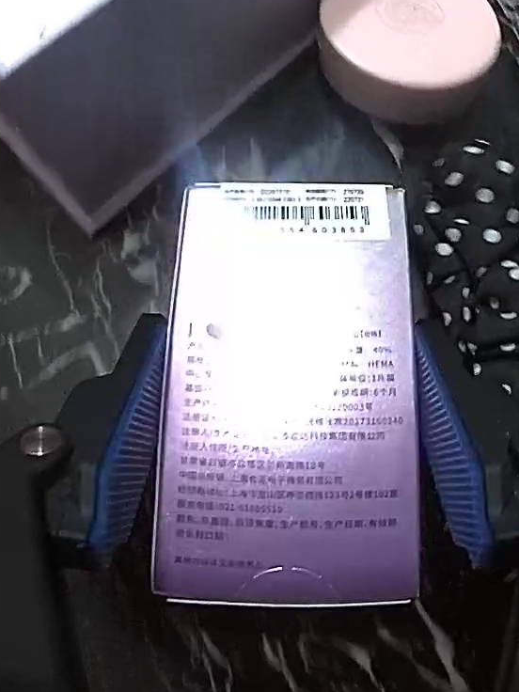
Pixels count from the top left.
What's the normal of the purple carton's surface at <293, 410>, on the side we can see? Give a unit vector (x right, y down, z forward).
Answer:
(-0.03, -0.26, -0.97)
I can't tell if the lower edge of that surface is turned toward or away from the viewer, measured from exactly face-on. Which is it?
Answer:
Toward the viewer.
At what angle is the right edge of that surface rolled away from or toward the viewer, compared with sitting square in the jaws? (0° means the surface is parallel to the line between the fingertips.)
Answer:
0°.
